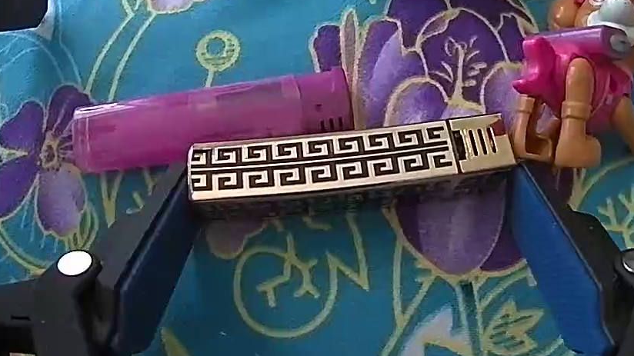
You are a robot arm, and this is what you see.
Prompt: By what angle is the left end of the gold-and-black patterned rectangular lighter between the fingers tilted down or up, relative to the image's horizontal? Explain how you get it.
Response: Ends: left (x=186, y=179); right (x=512, y=140)
Result: 7° down.

